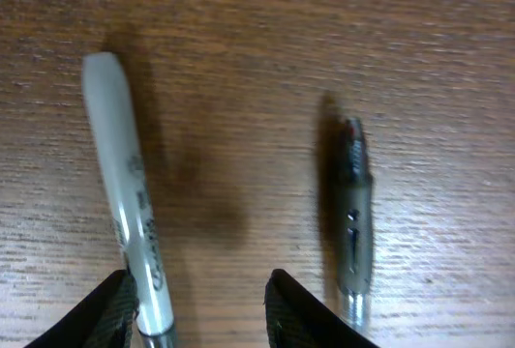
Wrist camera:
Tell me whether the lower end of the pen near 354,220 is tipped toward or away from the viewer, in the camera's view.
Away
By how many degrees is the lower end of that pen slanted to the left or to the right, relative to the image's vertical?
Right by 1°
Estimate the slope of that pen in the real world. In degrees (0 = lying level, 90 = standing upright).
2°
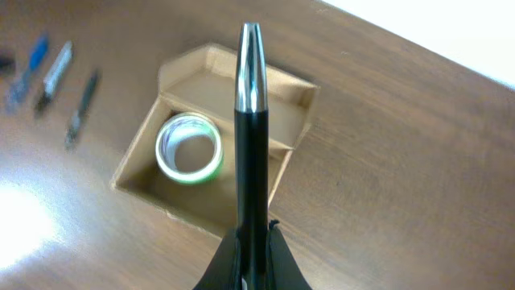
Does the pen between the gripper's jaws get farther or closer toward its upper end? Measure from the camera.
Closer
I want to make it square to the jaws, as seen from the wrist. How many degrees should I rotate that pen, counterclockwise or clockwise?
Turn it CW by 1°
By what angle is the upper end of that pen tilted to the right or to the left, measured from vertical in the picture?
Left by 1°
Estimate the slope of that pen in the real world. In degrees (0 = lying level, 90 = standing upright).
28°
